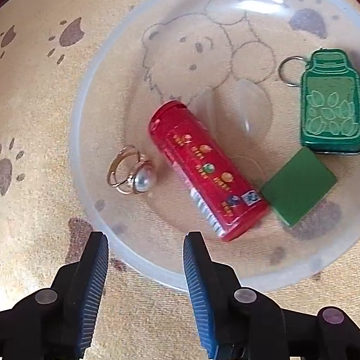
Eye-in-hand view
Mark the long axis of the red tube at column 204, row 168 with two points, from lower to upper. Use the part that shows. column 248, row 229 and column 158, row 108
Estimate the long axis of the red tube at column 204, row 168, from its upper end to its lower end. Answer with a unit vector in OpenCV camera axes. [0.52, 0.76, -0.39]
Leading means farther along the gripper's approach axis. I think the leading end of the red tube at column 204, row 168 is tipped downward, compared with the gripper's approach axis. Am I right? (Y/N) N
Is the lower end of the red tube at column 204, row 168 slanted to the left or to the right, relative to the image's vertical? To the right.
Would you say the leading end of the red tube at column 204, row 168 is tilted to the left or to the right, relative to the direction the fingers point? To the left.
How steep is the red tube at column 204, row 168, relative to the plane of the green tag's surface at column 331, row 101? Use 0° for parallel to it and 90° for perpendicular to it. 5°.
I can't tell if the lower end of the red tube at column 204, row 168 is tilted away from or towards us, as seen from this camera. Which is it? Towards us.
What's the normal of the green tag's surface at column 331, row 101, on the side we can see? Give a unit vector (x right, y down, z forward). [-0.49, -0.21, -0.84]
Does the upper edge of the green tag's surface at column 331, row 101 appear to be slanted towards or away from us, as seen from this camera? Away from us.
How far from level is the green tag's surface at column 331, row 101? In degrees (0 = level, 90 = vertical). 7°.
